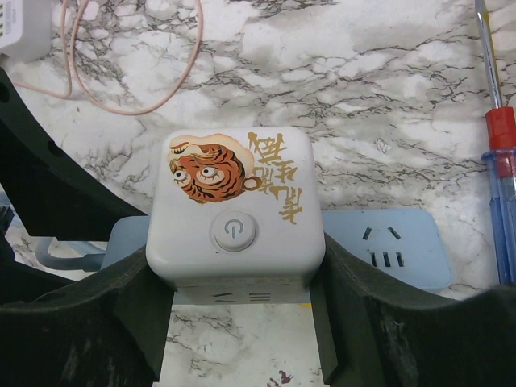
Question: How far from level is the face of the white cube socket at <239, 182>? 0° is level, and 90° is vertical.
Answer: 32 degrees

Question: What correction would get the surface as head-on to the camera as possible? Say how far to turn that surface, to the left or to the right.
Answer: turn it to the right by 3 degrees

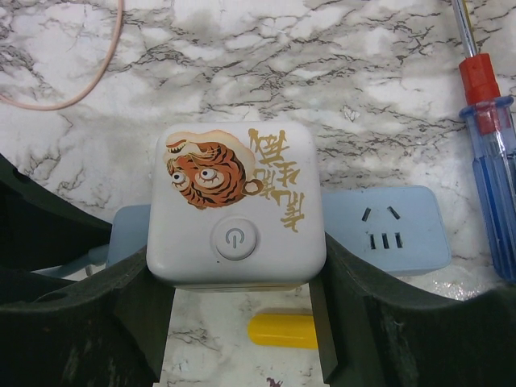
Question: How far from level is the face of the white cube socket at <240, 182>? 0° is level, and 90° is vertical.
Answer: 27 degrees

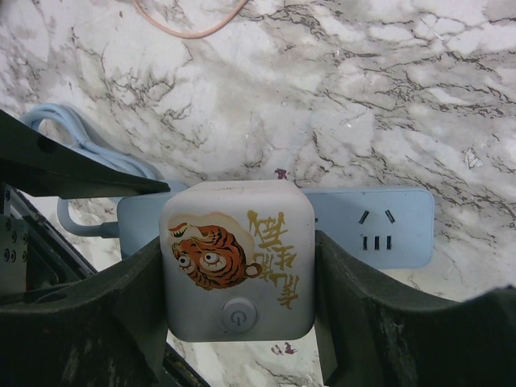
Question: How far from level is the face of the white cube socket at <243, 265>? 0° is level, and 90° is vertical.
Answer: 28 degrees

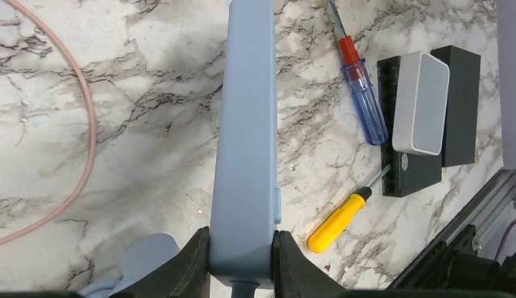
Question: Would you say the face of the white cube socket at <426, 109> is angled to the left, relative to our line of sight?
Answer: no

